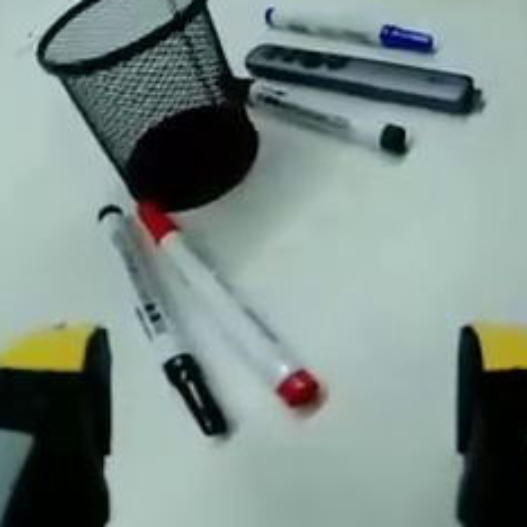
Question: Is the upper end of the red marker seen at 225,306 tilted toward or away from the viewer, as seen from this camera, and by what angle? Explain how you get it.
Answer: Ends: upper 141,202; lower 314,403
Axis, lower to upper (right, down, forward): [-0.58, -0.58, 0.57]
Result: Away by 37 degrees.

